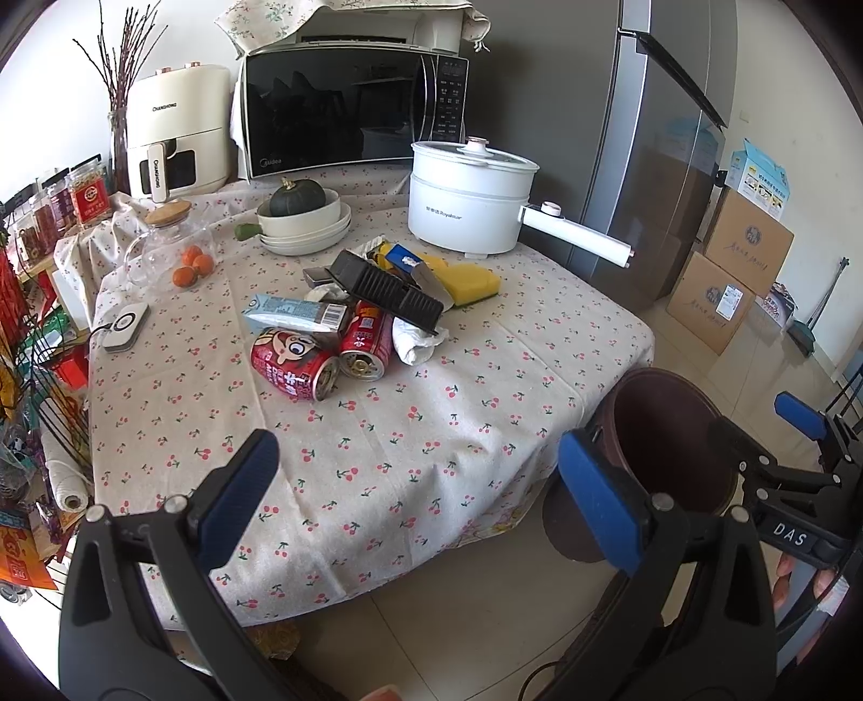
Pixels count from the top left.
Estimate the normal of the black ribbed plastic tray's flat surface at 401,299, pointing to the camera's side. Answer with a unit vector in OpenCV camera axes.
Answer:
(0.60, 0.15, -0.78)
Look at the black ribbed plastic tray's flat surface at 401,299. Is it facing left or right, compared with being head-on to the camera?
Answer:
Right
